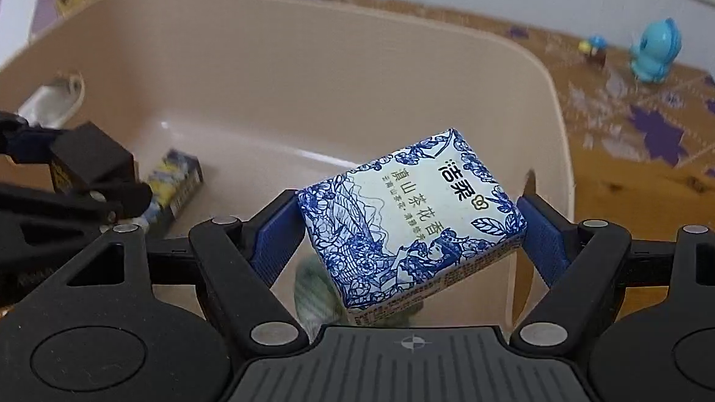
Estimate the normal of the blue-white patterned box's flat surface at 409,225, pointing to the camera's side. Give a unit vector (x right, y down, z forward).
x=-0.10, y=-0.49, z=-0.87

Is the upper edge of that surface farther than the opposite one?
Yes.

